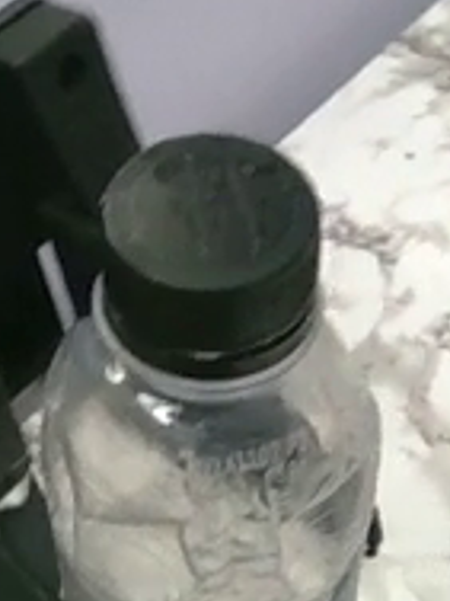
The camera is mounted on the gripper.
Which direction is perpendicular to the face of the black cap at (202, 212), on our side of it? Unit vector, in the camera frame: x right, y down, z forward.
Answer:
(0.02, -0.63, -0.78)
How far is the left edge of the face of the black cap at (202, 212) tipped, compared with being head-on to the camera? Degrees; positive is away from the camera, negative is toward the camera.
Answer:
-1
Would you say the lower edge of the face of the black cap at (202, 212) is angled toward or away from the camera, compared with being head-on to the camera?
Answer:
Toward the camera
